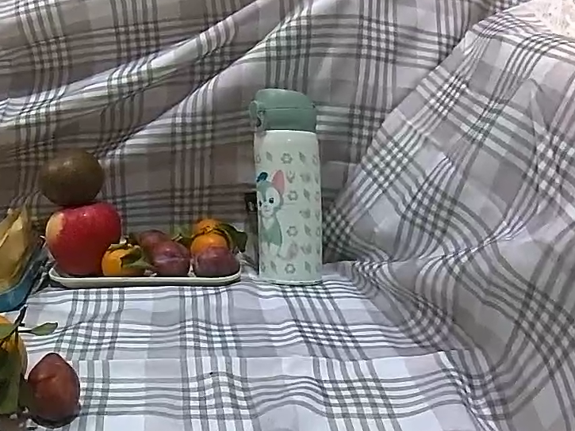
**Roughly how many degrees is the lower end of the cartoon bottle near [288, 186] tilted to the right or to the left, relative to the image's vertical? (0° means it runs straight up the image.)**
right by 3 degrees

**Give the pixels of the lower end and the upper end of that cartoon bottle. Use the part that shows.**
[290, 284] and [281, 89]

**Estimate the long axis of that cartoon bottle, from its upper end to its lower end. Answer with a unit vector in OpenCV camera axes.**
x=0.00, y=1.00, z=0.03

